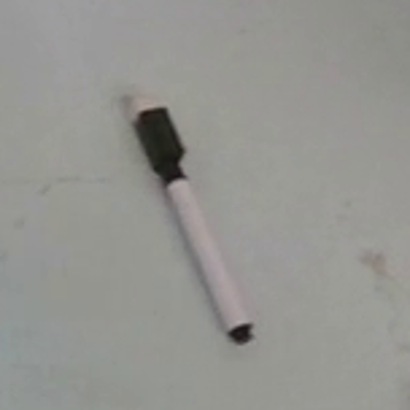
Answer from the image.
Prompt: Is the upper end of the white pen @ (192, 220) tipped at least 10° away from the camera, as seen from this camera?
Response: Yep.

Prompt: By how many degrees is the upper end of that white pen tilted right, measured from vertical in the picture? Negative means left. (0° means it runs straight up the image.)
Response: -23

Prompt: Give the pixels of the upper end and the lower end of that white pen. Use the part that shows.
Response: (138, 92) and (245, 343)

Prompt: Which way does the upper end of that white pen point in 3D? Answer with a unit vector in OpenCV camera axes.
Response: x=-0.36, y=-0.85, z=0.38

